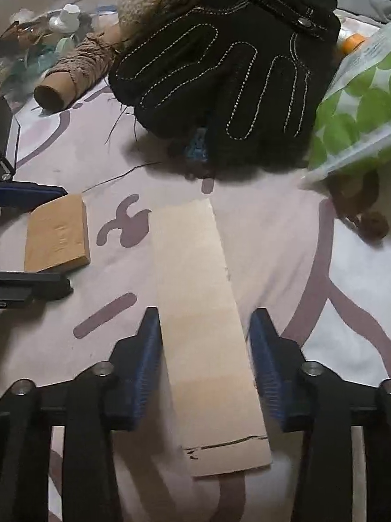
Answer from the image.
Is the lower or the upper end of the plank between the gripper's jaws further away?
Upper

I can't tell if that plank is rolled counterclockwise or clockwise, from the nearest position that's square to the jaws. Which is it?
CCW

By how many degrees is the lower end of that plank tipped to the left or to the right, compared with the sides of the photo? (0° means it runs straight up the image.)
Right by 11 deg

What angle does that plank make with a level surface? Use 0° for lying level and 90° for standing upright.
0 deg

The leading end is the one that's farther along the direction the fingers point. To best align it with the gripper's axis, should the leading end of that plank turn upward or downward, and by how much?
Turn it down by 45 deg

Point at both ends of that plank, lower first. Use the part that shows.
(232,475) and (177,201)

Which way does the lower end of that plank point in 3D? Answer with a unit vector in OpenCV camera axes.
[0.17, 0.87, -0.46]

